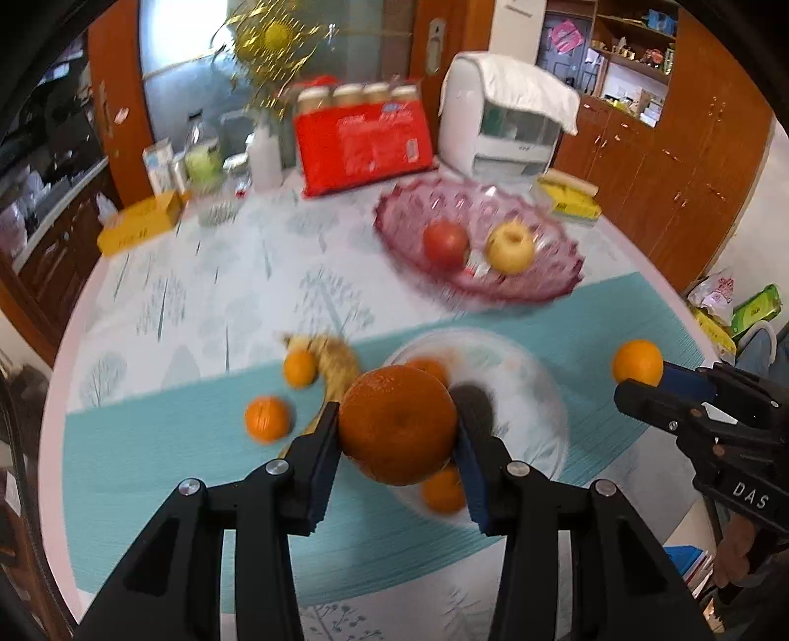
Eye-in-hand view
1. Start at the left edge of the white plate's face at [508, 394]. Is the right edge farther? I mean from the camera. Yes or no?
Yes
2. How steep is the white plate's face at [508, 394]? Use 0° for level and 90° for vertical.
0°
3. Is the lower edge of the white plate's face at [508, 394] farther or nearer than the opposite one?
Nearer
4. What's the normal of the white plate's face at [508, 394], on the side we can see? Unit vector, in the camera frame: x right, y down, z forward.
(0.07, -0.64, -0.77)
